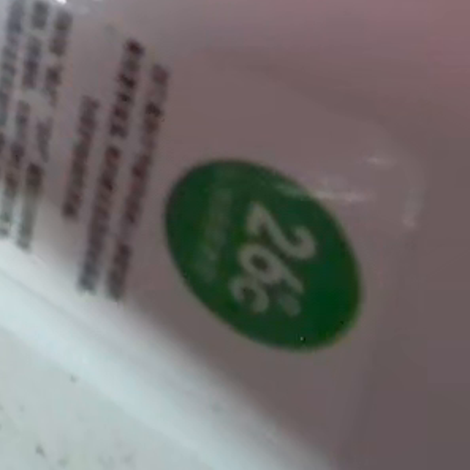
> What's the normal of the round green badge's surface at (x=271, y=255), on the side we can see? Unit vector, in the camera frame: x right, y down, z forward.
x=-0.35, y=0.44, z=-0.83
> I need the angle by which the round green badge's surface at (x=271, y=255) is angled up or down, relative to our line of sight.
down by 28°
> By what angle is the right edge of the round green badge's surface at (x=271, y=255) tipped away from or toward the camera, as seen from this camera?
toward by 21°
